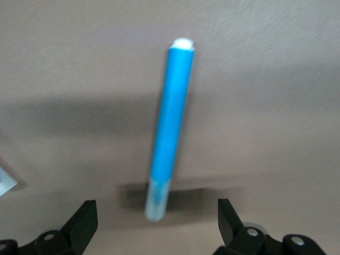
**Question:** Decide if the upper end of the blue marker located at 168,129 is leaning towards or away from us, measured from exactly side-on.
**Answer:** Towards

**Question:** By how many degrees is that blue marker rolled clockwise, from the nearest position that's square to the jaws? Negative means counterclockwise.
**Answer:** 10

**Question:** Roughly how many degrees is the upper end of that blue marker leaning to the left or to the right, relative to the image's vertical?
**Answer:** 9° right

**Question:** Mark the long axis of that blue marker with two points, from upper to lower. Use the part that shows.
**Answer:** 183,38 and 154,221

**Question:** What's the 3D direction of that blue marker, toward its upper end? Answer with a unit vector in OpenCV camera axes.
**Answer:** [0.16, -0.95, -0.26]

